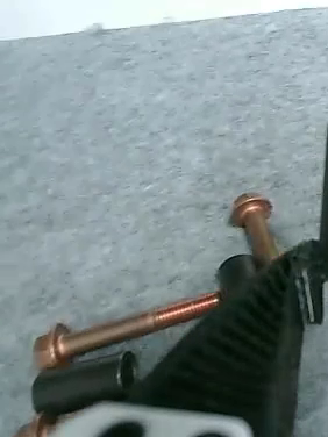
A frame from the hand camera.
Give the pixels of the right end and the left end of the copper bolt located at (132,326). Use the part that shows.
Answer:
(220,301) and (33,353)
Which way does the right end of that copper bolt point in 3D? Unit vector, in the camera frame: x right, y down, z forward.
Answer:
(0.96, -0.22, -0.17)
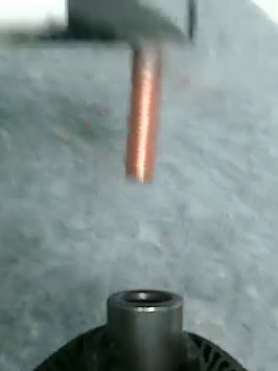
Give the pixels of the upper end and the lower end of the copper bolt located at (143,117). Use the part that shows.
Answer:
(149,47) and (138,182)
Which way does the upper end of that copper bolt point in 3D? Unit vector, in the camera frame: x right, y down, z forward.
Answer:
(0.09, -1.00, 0.04)
